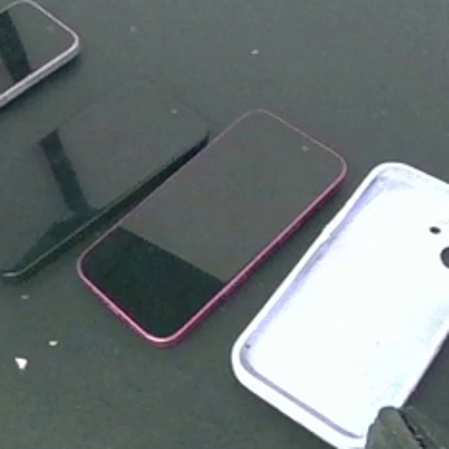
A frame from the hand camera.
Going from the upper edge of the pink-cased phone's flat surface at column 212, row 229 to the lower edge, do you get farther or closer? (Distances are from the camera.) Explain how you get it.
Normal (right, down, forward): (-0.05, -0.55, -0.83)
Result: closer
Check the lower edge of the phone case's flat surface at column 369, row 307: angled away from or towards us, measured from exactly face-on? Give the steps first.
Normal (right, down, forward): (-0.03, -0.56, -0.83)
Result: towards
